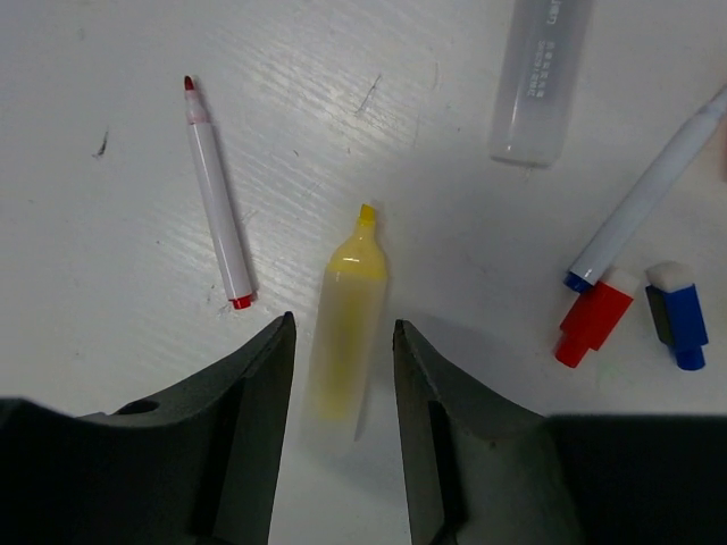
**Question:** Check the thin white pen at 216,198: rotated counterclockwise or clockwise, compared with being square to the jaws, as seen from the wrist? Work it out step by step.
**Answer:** Ends: upper 188,76; lower 242,308
Axis, lower to upper (right, down, forward): [-0.18, -0.97, -0.18]
Fingers: [0.01, -0.77, 0.64]
Result: Counterclockwise.

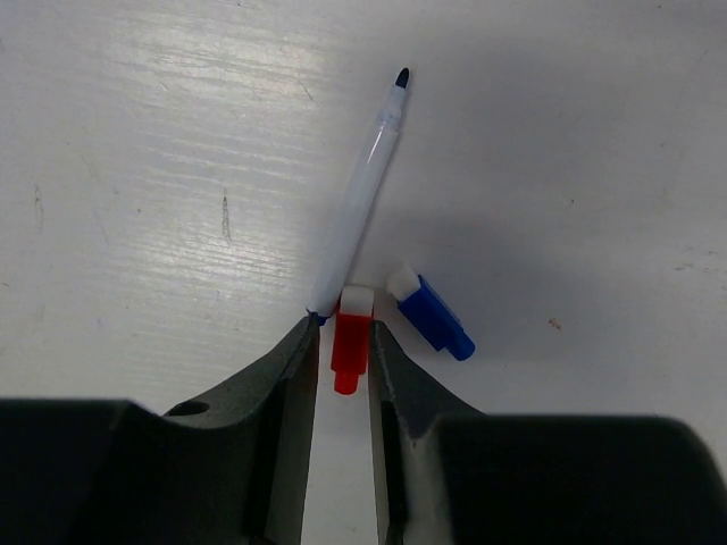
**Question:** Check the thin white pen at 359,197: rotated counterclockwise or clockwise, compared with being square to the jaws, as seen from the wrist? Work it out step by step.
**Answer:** Ends: upper 407,68; lower 315,316
Axis, lower to upper (right, down, forward): [0.34, -0.87, -0.35]
Fingers: [0.01, -0.77, 0.64]
Result: Clockwise.

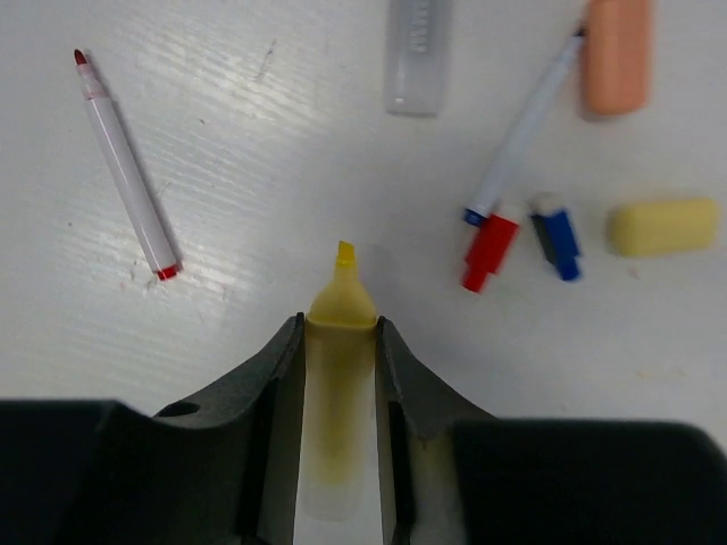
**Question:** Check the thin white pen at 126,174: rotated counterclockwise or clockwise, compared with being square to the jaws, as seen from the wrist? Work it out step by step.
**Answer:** Ends: upper 76,50; lower 169,278
Axis, lower to upper (right, down, forward): [-0.26, -0.93, -0.27]
Fingers: [0.01, -0.77, 0.64]
Result: Counterclockwise.

